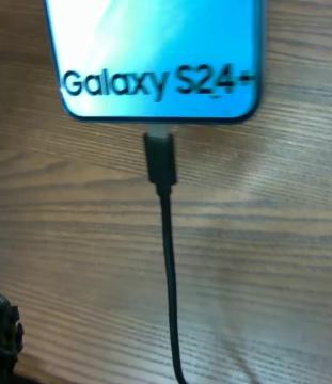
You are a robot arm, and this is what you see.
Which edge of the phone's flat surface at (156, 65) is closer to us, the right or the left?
right
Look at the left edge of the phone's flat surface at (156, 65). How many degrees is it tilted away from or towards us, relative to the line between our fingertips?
18° away
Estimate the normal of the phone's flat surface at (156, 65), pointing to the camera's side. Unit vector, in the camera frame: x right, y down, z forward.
x=-0.39, y=0.34, z=-0.86
